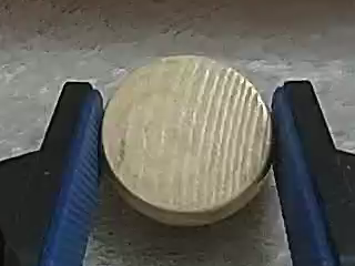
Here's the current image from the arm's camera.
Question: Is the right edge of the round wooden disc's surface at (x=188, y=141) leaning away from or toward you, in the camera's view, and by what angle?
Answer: away by 3°

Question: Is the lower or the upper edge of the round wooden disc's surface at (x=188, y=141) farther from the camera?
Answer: upper

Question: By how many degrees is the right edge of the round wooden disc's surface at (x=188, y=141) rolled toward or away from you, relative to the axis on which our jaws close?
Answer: away by 2°

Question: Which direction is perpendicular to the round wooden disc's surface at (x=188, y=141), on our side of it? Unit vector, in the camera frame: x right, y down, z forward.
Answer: [0.04, -0.26, -0.97]

